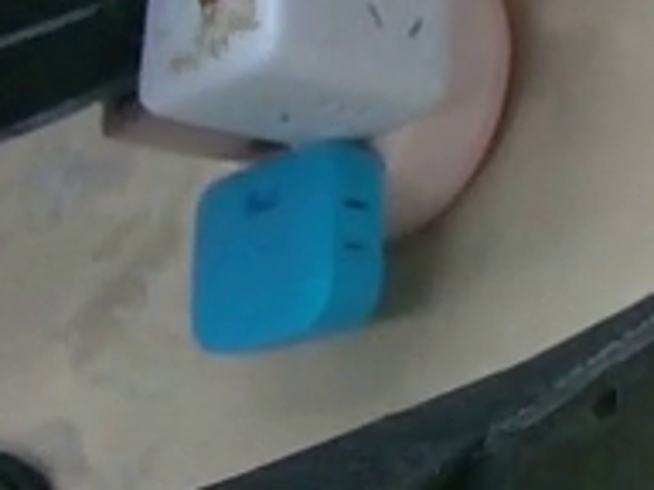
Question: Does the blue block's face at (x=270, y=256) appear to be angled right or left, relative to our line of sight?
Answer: left

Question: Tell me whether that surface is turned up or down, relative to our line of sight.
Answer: up

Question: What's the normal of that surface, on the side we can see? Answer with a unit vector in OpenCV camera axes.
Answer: (-0.75, -0.19, -0.63)

